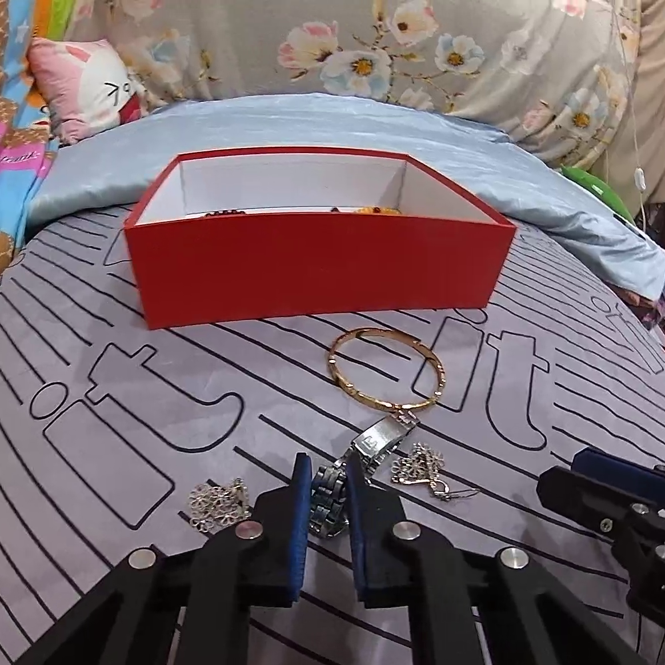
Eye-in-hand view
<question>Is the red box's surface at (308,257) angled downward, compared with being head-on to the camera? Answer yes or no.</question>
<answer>Yes</answer>
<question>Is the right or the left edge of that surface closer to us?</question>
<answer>Left</answer>
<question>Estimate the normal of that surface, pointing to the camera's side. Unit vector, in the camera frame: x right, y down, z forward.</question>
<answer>x=0.21, y=0.67, z=-0.71</answer>
